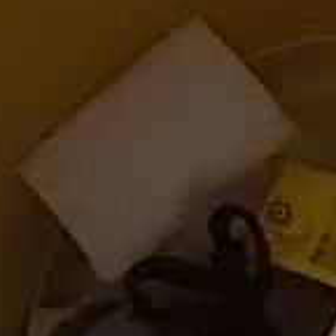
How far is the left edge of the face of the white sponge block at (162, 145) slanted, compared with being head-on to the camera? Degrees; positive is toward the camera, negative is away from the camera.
-7
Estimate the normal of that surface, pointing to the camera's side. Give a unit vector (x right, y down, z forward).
x=-0.12, y=-0.02, z=-0.99
